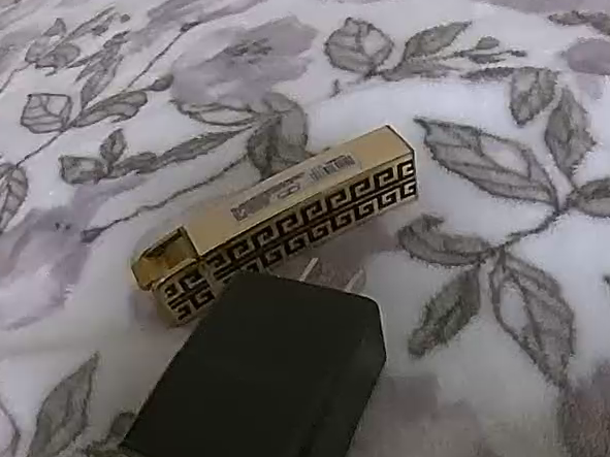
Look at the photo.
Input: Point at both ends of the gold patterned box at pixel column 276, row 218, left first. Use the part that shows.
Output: column 143, row 296 and column 416, row 154
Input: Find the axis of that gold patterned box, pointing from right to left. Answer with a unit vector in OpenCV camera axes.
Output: (-0.88, 0.45, -0.16)
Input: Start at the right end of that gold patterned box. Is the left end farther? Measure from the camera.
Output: No
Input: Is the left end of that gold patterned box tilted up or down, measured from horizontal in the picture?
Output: Down
